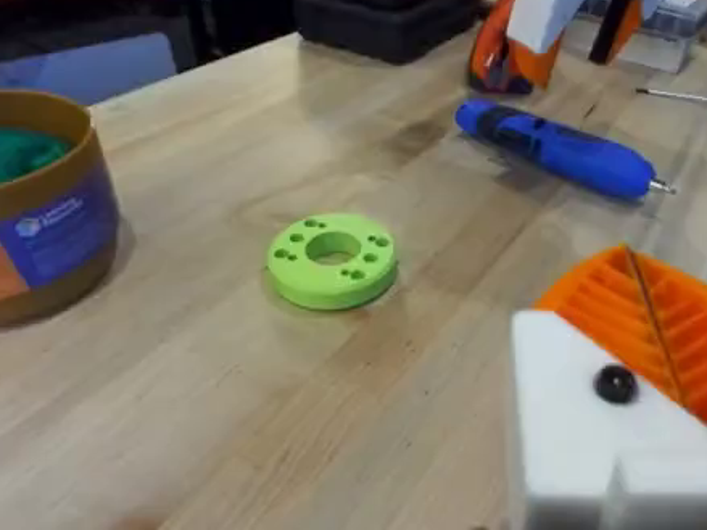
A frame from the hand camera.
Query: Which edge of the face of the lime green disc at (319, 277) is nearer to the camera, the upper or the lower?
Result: the lower edge
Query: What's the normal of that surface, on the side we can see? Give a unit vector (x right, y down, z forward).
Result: x=-0.06, y=-0.76, z=-0.65
